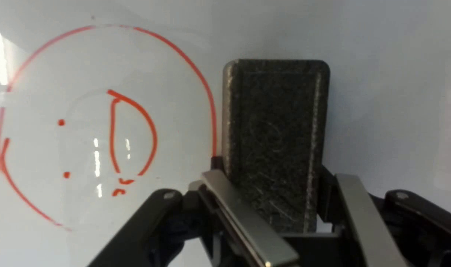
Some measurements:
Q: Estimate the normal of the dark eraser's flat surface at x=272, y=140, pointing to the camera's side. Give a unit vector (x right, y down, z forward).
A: [0.07, 0.19, -0.98]
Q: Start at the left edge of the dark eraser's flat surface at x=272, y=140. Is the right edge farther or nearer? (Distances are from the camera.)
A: Farther
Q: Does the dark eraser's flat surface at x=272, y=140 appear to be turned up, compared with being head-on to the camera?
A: No
